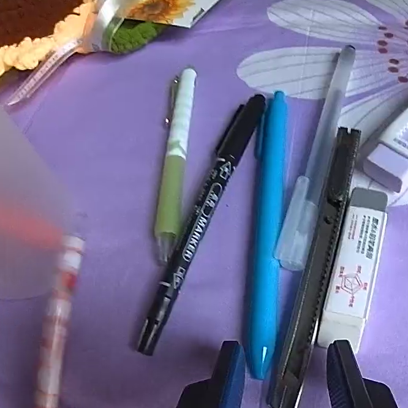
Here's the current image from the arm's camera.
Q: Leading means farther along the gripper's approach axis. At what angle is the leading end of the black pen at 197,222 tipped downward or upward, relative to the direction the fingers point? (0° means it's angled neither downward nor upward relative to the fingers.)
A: up by 52°
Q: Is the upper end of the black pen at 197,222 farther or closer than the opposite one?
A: farther
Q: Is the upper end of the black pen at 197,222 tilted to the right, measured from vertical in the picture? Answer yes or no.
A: yes
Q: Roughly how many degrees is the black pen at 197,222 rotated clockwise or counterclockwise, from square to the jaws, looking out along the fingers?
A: CW by 22°
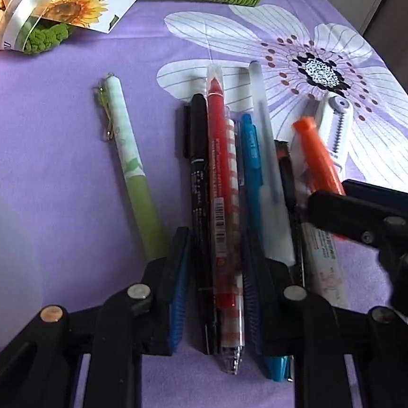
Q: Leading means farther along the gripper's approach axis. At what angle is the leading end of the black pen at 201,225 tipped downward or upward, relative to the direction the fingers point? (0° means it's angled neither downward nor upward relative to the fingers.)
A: up by 44°
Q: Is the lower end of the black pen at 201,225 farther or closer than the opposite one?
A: closer
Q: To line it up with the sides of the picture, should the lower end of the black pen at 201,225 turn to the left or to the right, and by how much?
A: turn it left by 4°
